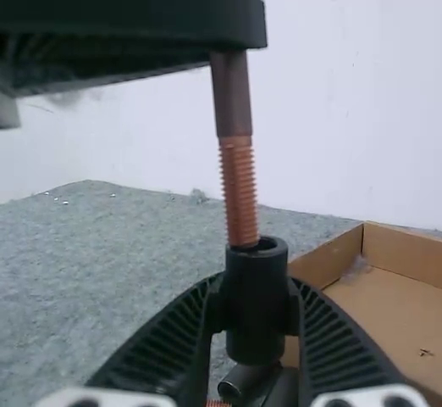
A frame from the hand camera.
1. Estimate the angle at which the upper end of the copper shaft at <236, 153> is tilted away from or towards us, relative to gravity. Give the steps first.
Ends: upper <226, 52>; lower <245, 247>
Axis, lower to upper (right, down, forward): [-0.10, -0.97, -0.21]
Up: [-0.07, -0.95, -0.30]
Result: away by 5°
